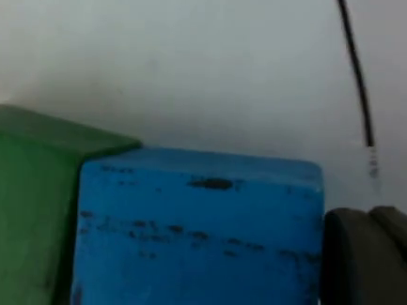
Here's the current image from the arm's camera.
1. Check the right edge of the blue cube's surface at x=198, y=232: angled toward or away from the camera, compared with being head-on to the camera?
Toward
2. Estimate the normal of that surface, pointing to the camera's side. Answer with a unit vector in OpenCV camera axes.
[-0.23, 0.00, -0.97]
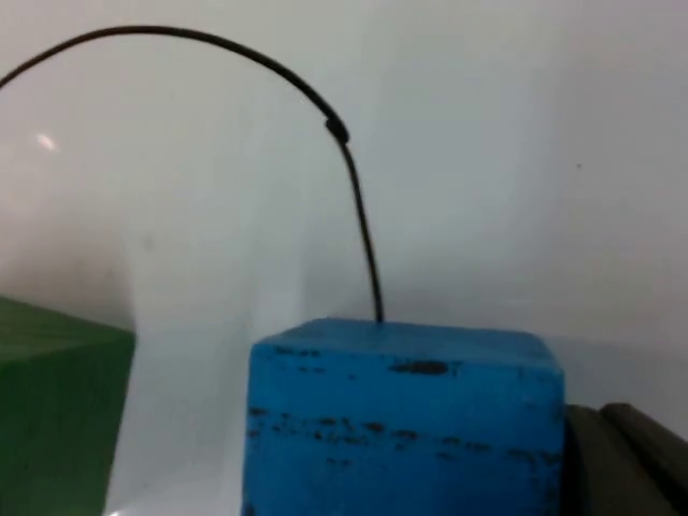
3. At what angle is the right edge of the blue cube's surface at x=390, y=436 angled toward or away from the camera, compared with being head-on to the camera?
Toward by 8 deg
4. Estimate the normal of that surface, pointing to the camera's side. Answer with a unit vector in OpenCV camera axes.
[-0.20, -0.09, -0.98]
